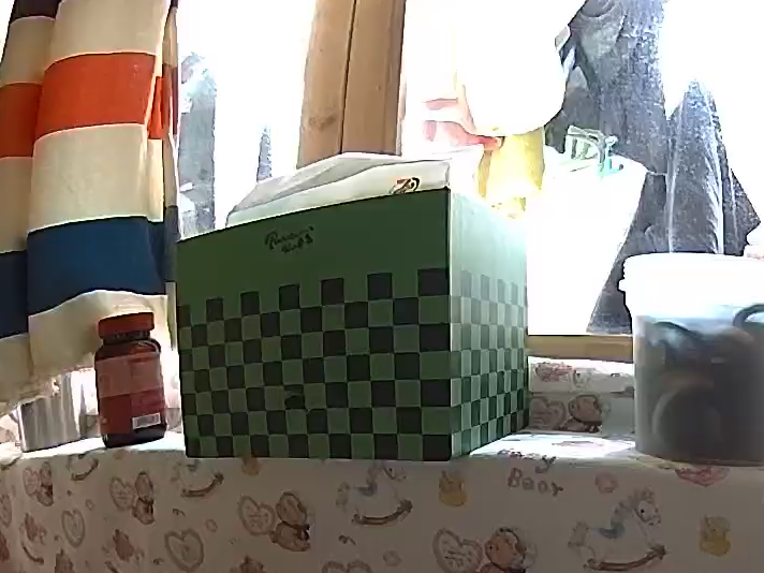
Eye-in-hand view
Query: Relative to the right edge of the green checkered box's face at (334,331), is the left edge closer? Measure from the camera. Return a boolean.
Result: false
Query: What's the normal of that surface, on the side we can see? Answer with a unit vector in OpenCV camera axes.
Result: [-0.47, -0.05, -0.88]
